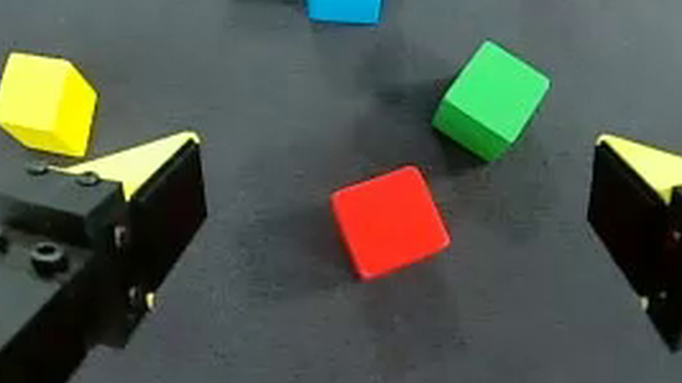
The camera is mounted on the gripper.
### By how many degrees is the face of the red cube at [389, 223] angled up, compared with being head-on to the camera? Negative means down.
9

